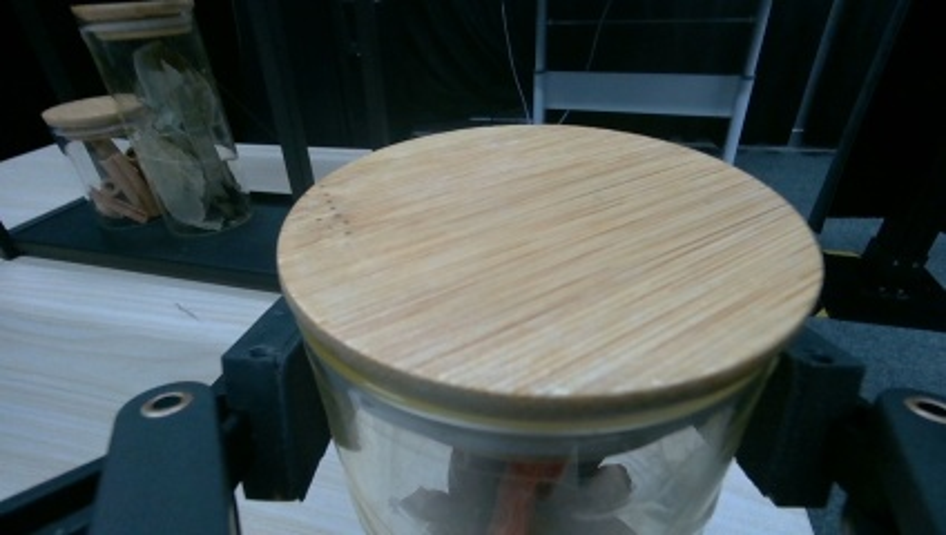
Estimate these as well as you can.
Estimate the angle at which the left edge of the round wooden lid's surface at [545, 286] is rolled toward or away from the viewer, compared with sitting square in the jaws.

0°.

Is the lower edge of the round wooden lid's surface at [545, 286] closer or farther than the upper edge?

Closer.

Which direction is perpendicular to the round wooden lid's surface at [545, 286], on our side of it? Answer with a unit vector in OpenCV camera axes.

[0.00, -0.80, -0.60]

